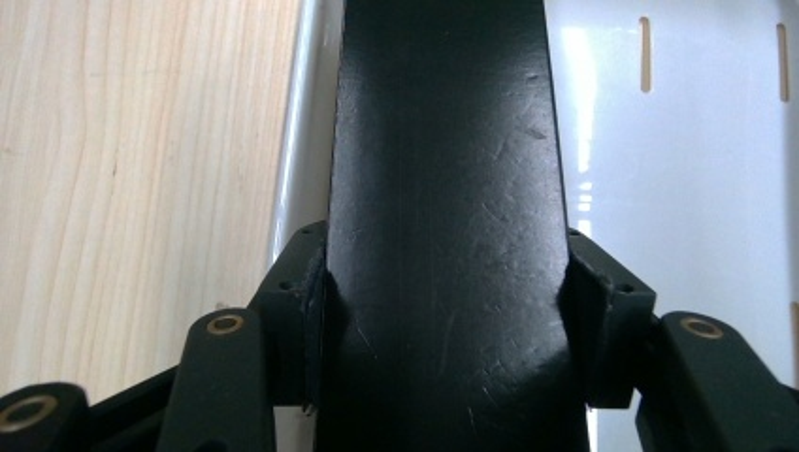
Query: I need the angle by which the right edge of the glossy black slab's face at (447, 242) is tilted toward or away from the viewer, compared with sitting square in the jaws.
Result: Toward by 2°
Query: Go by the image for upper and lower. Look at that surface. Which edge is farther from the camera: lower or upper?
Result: Upper
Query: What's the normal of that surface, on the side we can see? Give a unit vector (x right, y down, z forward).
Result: [-0.03, -0.29, -0.96]
